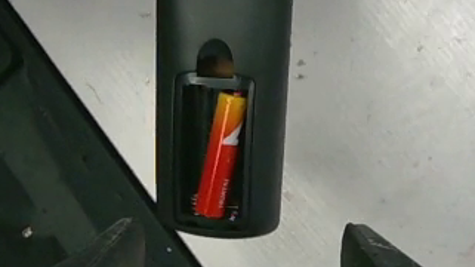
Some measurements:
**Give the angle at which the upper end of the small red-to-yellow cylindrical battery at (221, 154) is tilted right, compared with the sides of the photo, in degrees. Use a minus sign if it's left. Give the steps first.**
Ends: upper (233, 91); lower (209, 217)
Result: 11

